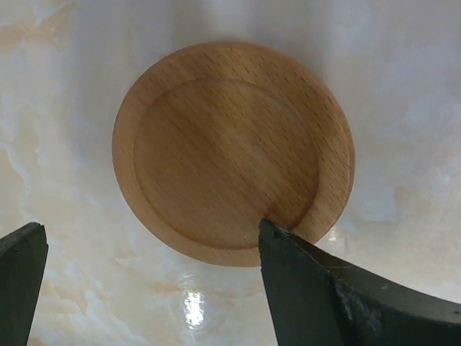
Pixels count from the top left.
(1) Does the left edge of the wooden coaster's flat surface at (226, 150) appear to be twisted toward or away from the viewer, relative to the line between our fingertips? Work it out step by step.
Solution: Normal (right, down, forward): [-0.20, 0.38, -0.90]
Line between the fingertips: [0.98, 0.00, 0.18]
Result: away
